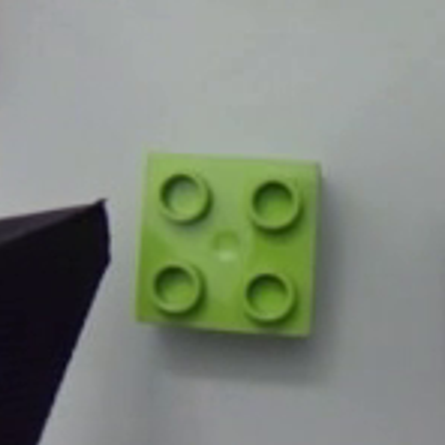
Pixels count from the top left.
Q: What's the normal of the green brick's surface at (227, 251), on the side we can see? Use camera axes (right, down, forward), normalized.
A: [-0.12, -0.05, -0.99]
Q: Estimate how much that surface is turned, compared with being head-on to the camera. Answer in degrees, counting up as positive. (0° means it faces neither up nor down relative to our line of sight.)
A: 0
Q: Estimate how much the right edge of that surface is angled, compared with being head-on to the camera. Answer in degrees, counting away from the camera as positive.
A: -7
